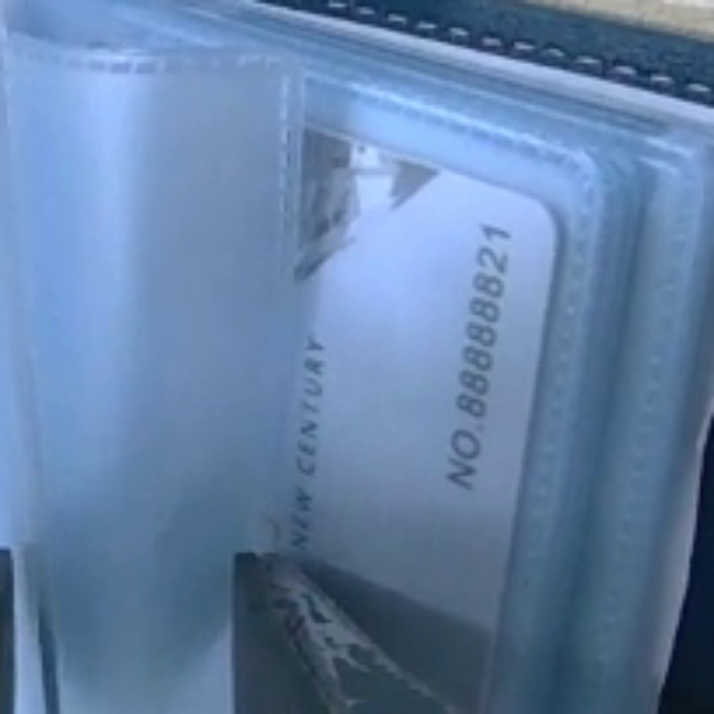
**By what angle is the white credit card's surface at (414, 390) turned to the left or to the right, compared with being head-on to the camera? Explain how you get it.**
Normal (right, down, forward): x=-0.52, y=0.34, z=-0.78
Result: left by 32°

